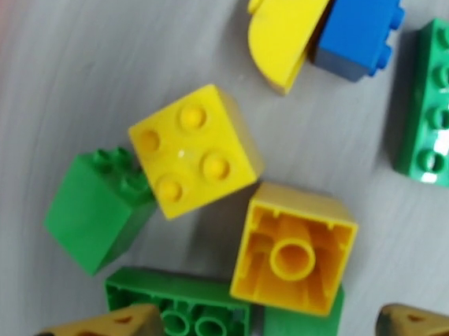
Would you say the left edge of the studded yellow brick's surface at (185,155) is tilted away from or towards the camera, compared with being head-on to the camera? Away.
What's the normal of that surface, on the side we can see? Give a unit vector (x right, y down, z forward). (-0.20, 0.12, -0.97)
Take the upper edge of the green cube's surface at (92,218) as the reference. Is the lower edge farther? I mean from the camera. Yes.
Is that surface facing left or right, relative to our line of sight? Left.
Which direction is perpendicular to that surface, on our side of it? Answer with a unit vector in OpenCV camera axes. (-0.20, 0.12, -0.97)
